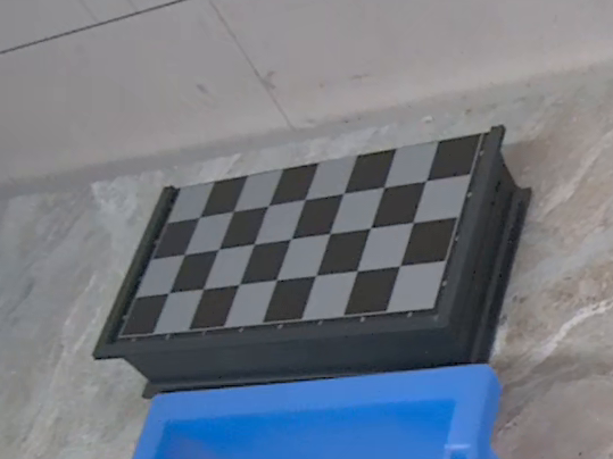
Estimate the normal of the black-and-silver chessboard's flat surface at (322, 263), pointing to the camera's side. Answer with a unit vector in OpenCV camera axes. x=-0.55, y=-0.68, z=-0.49
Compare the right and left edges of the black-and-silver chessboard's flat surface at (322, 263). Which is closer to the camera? right
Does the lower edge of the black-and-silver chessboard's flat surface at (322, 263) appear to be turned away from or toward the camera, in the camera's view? toward
